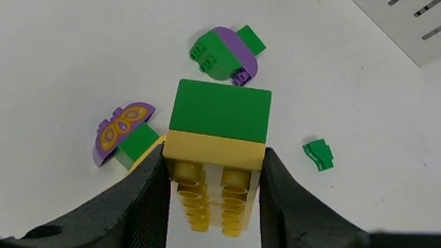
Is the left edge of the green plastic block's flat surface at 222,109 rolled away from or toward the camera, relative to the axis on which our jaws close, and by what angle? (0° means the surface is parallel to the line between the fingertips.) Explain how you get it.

Normal (right, down, forward): x=-0.01, y=-0.44, z=-0.90
Line between the fingertips: x=1.00, y=0.01, z=-0.04
Result: Toward the camera by 1 deg.

